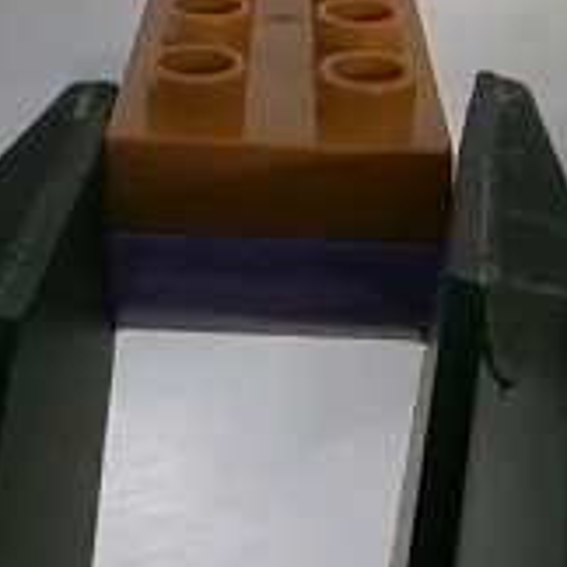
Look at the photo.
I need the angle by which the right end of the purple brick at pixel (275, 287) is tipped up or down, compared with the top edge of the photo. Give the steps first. Ends: right (442, 294); left (108, 281)
Result: 2 deg down
